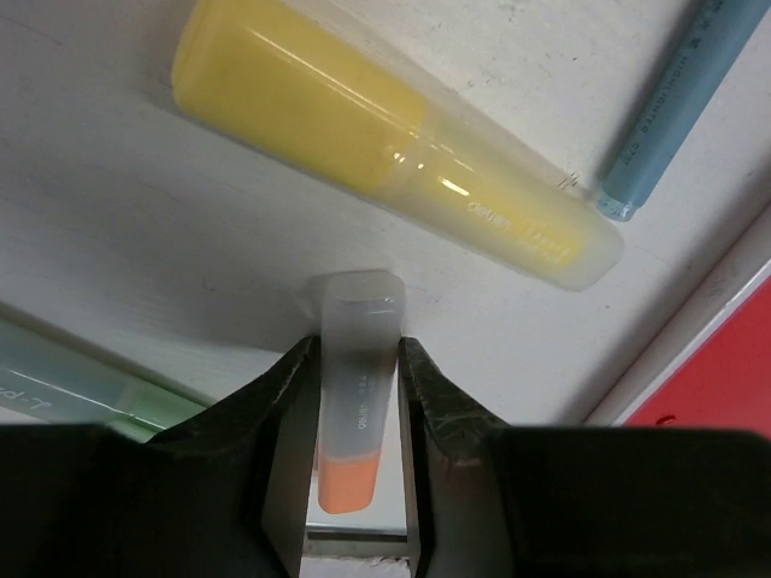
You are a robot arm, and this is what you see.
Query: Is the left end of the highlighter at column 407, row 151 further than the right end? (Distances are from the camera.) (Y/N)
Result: N
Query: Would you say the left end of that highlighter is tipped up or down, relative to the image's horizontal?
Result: Up.
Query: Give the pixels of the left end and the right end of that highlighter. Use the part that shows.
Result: column 184, row 28 and column 612, row 267
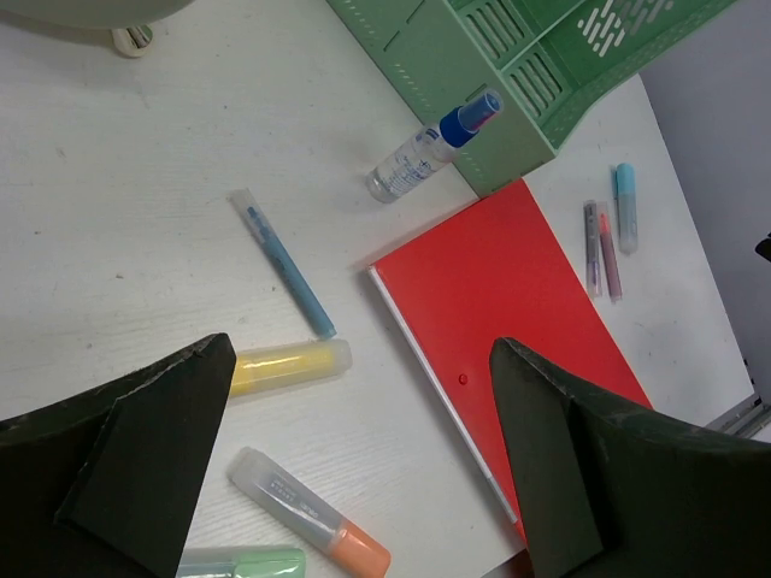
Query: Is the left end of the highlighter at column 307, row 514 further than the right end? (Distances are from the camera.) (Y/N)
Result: N
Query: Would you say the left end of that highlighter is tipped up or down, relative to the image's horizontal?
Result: Up.
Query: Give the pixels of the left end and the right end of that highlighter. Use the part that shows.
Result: column 234, row 459 and column 385, row 572
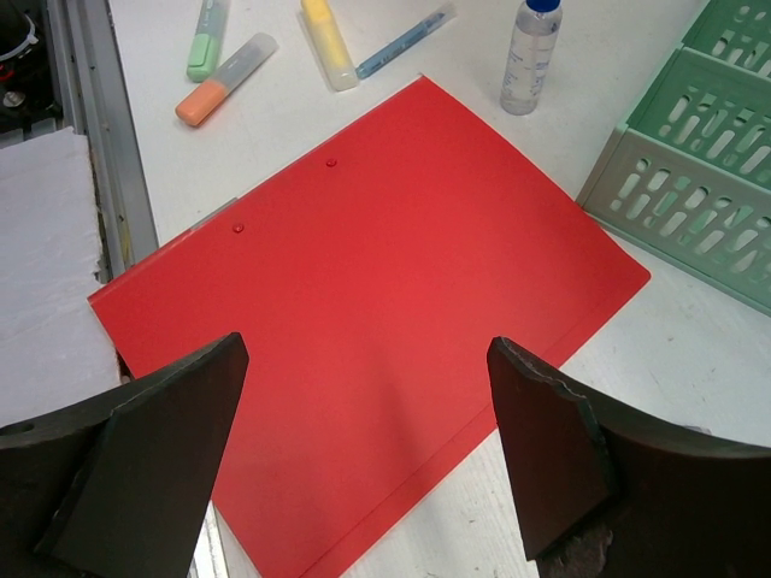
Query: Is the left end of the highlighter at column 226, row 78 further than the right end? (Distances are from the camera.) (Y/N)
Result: N
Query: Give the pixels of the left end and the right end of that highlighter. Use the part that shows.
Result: column 182, row 120 and column 271, row 36
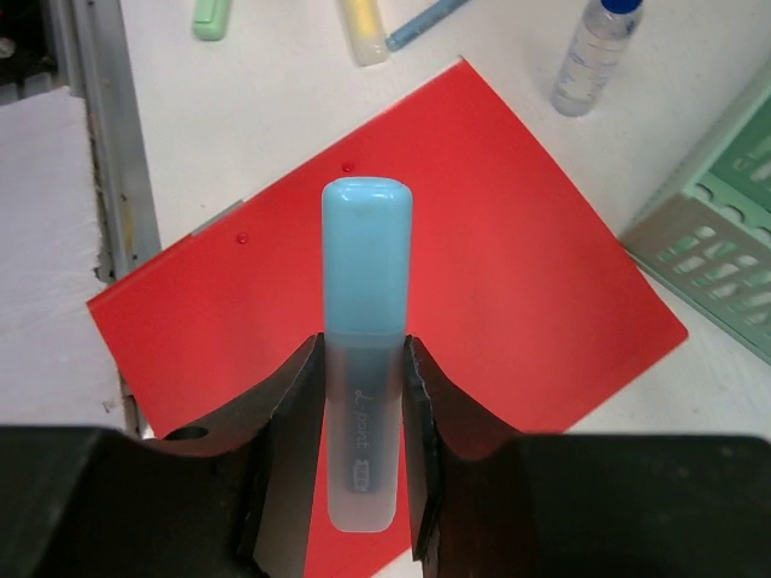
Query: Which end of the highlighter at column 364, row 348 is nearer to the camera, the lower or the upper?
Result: Upper.
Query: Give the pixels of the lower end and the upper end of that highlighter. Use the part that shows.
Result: column 359, row 532 and column 368, row 177
